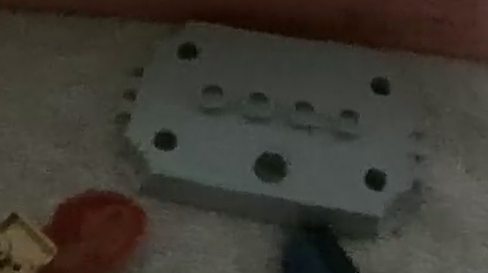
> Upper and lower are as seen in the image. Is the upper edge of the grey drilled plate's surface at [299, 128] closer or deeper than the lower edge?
deeper
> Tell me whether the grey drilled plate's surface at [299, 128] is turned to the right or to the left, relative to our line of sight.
right
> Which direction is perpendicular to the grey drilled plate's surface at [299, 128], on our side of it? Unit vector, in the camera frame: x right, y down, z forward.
(0.12, -0.47, -0.88)
